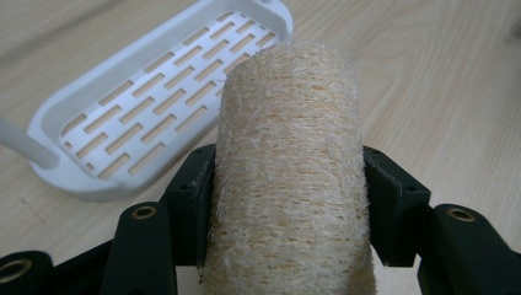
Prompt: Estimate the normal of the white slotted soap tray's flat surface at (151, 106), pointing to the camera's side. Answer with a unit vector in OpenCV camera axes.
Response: x=0.08, y=-0.43, z=-0.90

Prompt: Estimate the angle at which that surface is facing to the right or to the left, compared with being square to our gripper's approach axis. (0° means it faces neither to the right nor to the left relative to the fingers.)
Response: 6° to the right.

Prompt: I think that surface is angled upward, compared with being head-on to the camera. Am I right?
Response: Yes.

